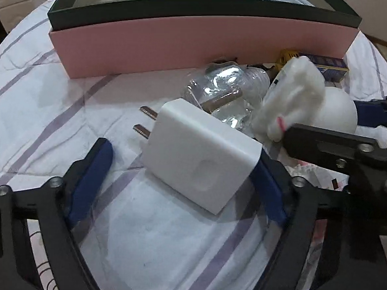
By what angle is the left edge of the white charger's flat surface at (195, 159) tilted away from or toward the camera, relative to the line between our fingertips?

Away by 27°.

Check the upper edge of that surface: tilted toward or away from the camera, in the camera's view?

Toward.

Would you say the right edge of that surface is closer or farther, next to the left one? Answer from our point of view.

Closer.

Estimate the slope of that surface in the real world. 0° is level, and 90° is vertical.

54°.

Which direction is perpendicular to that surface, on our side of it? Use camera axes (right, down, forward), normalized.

x=-0.37, y=0.39, z=-0.84

